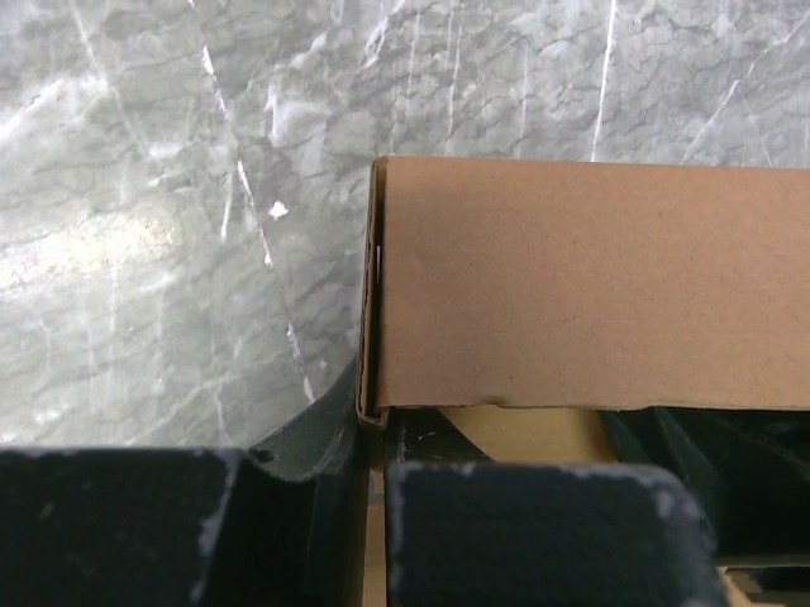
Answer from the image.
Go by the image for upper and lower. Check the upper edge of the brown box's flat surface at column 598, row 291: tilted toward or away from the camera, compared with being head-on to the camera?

Away

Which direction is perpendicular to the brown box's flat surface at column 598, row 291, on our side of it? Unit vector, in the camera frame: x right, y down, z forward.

(-0.02, -0.51, -0.86)

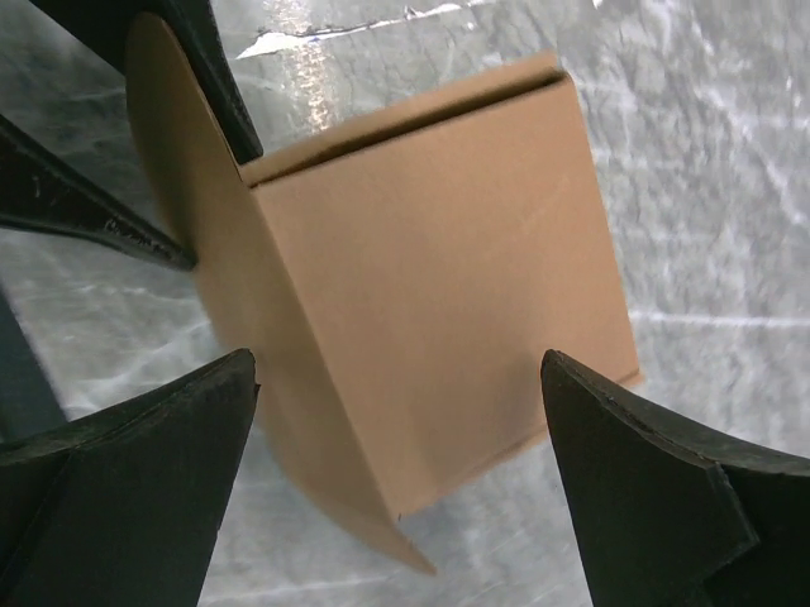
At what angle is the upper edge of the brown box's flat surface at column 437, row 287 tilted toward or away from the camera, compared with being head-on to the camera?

Toward by 7 degrees

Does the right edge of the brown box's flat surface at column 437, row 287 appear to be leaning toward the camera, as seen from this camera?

No

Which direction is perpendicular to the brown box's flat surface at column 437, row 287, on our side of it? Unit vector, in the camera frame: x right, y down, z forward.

(0.38, 0.14, -0.92)

